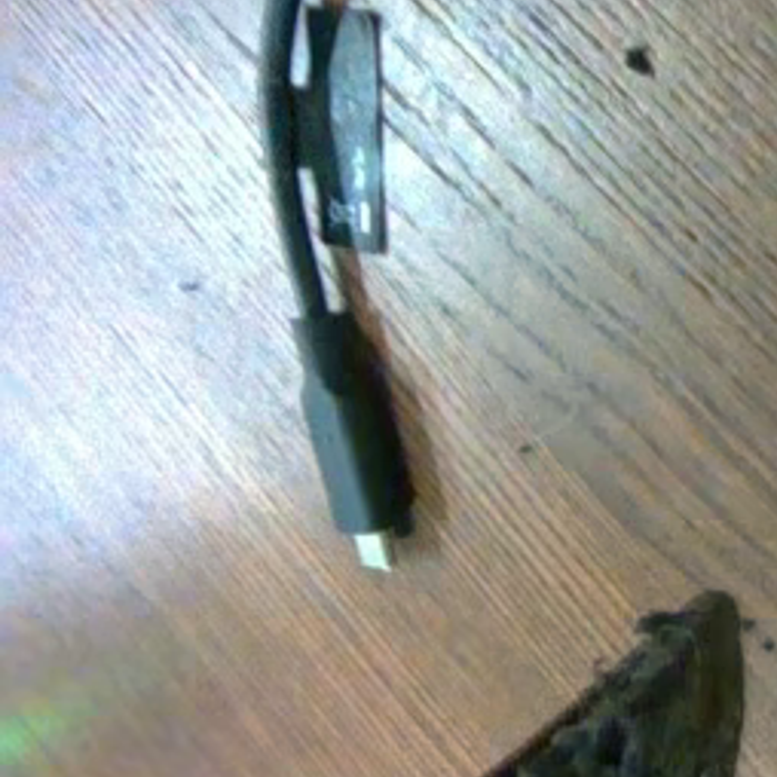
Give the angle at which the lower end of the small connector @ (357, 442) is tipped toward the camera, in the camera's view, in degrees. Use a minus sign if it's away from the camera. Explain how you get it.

Ends: lower (388, 569); upper (327, 315)
Axis, upper to lower (right, down, forward): (0.22, 0.97, 0.09)
Result: -8

